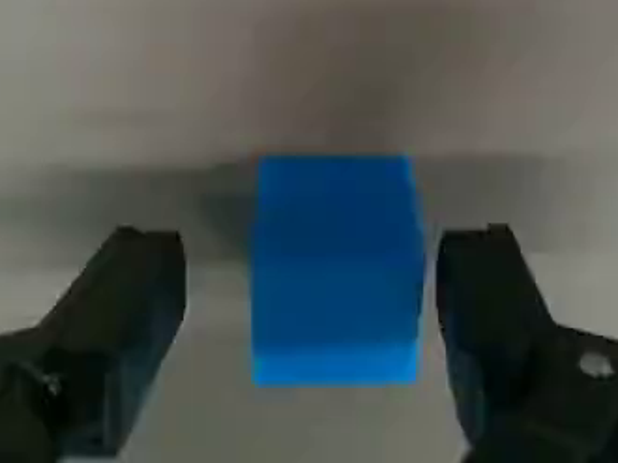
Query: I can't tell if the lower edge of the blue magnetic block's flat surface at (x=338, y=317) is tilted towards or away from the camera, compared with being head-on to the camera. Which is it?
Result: Away
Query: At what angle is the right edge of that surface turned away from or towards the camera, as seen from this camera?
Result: 4 deg away
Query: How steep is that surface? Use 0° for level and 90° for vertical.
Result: 6 deg
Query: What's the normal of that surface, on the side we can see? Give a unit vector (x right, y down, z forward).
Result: [0.01, 0.55, -0.84]
